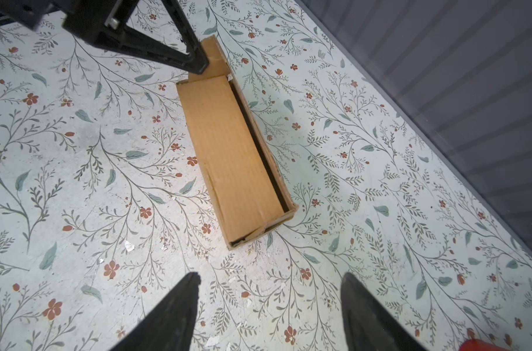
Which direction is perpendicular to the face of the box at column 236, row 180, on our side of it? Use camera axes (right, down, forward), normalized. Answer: x=0.07, y=-0.38, z=-0.92
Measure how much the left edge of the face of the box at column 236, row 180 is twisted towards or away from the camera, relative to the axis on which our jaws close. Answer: Towards by 5°.
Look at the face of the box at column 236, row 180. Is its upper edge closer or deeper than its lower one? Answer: Deeper.
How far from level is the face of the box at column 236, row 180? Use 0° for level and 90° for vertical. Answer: 7°.
